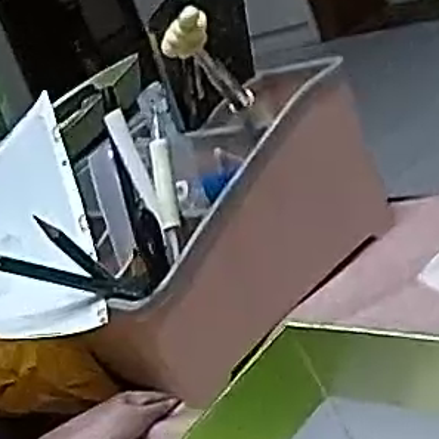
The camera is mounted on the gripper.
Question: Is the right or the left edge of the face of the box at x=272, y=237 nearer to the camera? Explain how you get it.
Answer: Normal (right, down, forward): [0.58, 0.08, -0.81]
Result: Left

